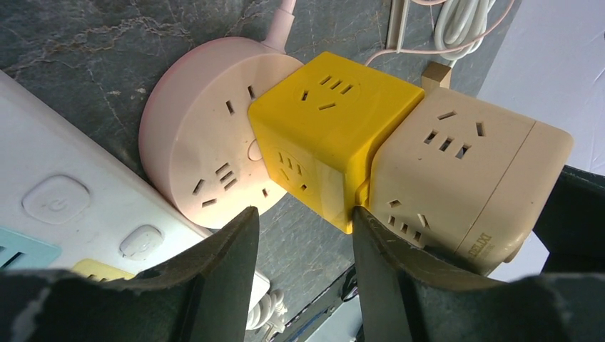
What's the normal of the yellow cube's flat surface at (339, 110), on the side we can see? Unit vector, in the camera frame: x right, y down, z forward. (-0.14, -0.57, -0.81)
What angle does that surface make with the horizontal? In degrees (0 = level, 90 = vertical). 87 degrees
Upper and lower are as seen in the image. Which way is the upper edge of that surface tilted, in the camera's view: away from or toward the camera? away
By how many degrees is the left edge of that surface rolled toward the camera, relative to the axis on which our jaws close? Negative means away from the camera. -7
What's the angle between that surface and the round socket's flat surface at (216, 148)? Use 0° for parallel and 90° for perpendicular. 86 degrees
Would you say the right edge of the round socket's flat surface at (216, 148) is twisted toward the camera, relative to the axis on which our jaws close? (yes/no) no
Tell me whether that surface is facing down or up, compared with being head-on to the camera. down
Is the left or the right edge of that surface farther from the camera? right
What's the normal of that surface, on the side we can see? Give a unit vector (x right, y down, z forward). (0.72, 0.46, -0.52)
